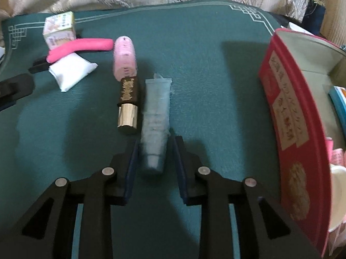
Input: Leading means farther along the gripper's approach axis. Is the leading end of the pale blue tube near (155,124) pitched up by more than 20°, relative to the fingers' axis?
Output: Yes.
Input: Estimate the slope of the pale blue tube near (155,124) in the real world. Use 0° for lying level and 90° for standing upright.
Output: 0°.
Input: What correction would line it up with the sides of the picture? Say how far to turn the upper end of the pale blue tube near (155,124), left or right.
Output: Turn it 3° left.
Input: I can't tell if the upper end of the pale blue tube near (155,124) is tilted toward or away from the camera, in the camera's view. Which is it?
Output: Away from the camera.
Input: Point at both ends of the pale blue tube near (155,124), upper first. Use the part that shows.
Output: (157,74) and (153,174)
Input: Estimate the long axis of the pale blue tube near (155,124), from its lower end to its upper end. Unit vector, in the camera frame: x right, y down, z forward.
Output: (-0.02, -0.90, 0.44)
